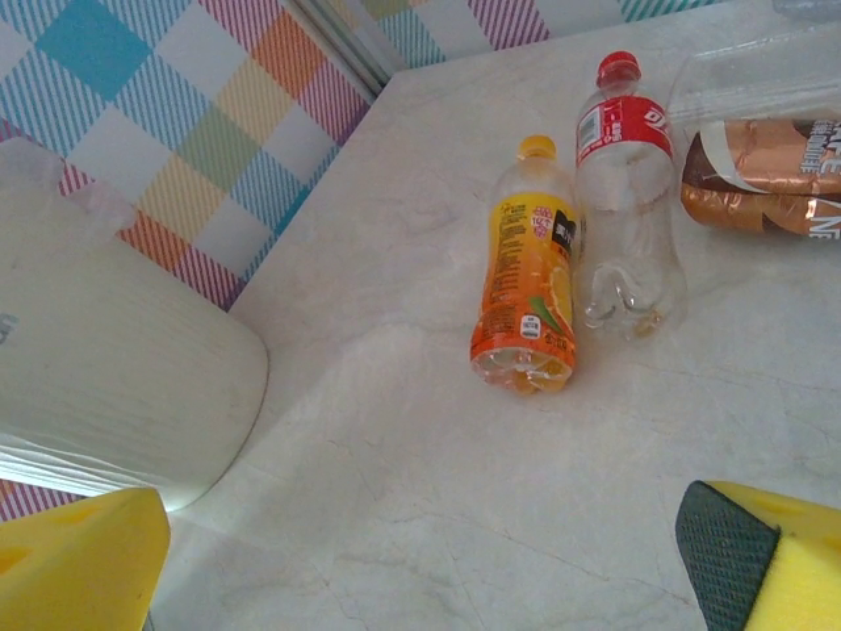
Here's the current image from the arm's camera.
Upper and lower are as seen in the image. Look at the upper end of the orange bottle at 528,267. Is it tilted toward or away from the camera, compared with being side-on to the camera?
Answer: Away
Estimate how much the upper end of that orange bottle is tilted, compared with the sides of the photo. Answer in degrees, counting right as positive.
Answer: 3
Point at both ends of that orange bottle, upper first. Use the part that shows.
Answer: 534,136 and 522,393
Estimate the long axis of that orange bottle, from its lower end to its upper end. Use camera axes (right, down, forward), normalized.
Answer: [0.14, -0.85, 0.51]
